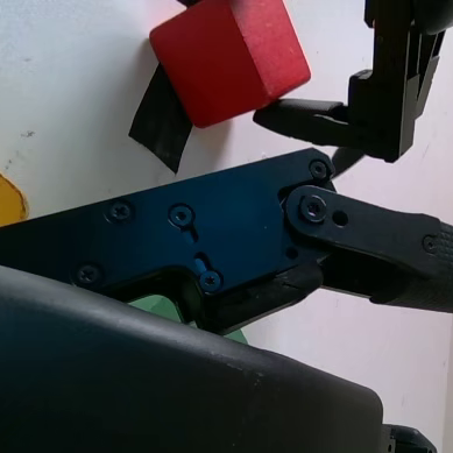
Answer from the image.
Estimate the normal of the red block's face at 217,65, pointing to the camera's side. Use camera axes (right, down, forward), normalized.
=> (-0.50, 0.56, -0.66)
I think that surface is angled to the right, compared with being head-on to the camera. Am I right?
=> no
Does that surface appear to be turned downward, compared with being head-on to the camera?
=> yes
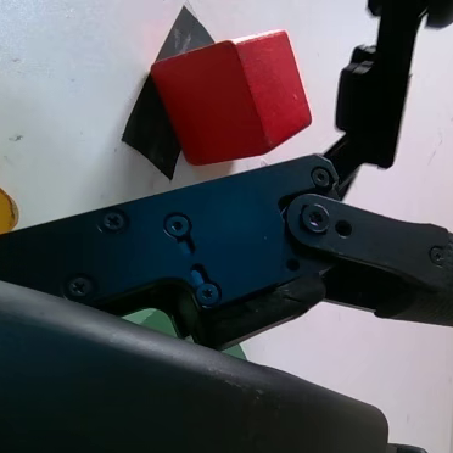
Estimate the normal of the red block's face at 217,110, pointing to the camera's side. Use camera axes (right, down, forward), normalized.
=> (-0.54, 0.41, -0.74)
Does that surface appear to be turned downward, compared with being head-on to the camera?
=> yes
